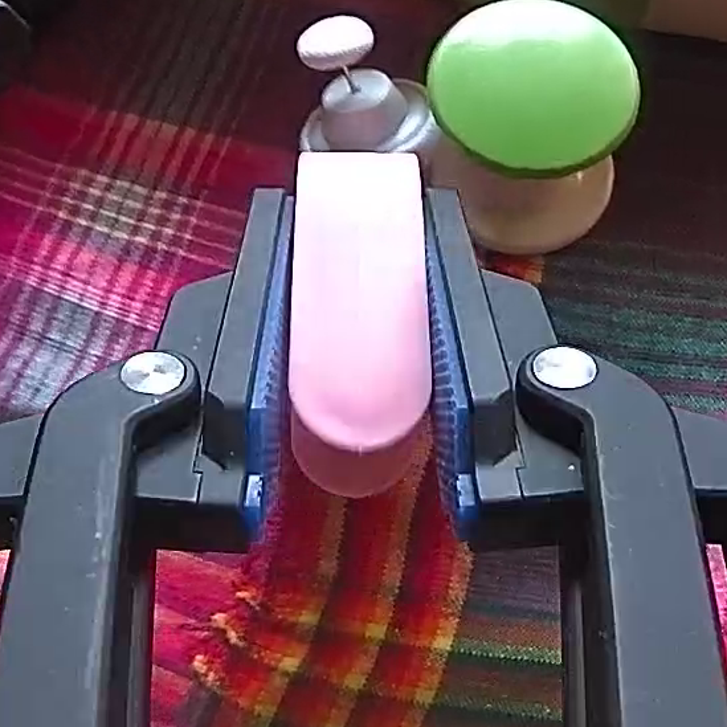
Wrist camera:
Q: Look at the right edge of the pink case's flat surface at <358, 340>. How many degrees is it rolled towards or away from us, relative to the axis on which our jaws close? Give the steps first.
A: Normal (right, down, forward): (-0.11, -0.24, -0.96)
Line between the fingertips: (1.00, 0.00, 0.03)
Result: 8° towards
